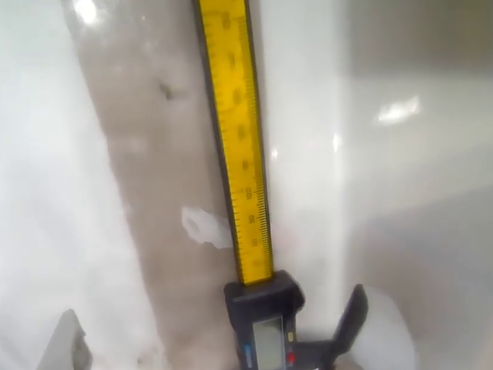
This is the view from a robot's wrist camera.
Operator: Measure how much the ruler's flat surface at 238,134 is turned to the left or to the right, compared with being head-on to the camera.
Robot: 14° to the right
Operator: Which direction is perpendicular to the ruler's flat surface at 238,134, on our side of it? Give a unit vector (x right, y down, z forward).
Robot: [0.26, 0.21, -0.94]
